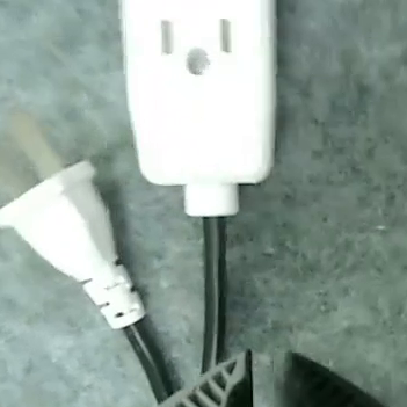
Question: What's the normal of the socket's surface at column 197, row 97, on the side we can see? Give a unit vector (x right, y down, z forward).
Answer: x=-0.20, y=0.15, z=-0.97

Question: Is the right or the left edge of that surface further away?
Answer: Left.

